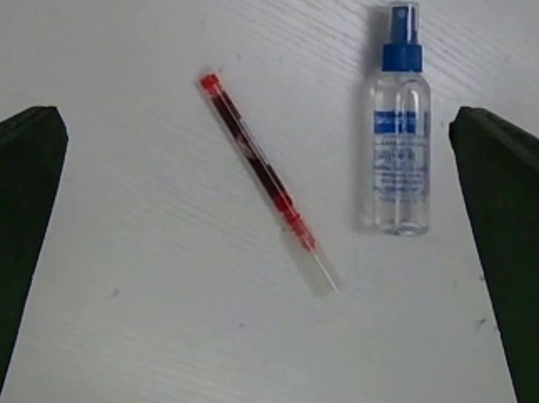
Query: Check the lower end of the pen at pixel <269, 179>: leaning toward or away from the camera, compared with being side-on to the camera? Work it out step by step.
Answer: Ends: lower <337, 290>; upper <204, 74>
Axis, upper to lower (right, down, forward): x=0.51, y=0.80, z=0.32
Result: away
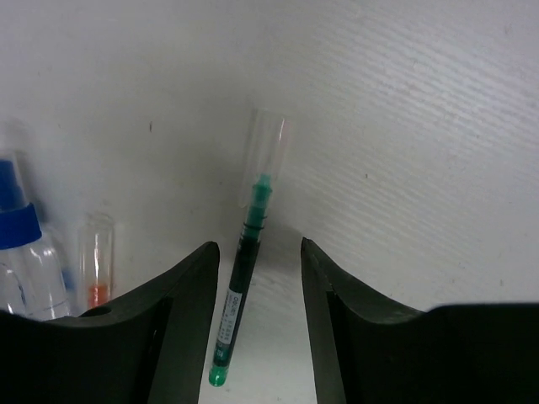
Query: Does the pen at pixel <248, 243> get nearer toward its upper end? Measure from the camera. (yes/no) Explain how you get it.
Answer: Ends: upper <277, 113>; lower <217, 386>
Axis, lower to upper (right, down, forward): x=0.22, y=-0.95, z=-0.24
Result: yes
